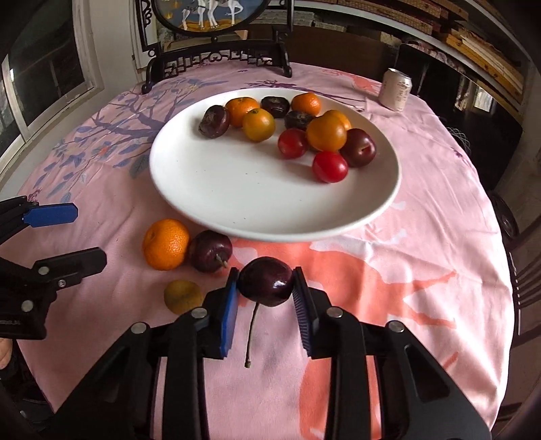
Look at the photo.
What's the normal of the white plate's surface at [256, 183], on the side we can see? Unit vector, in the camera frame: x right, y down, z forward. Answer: x=0.03, y=-0.58, z=-0.81
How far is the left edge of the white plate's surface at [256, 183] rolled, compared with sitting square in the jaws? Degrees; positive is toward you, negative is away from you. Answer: 1
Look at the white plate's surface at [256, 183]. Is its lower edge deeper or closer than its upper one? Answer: Closer
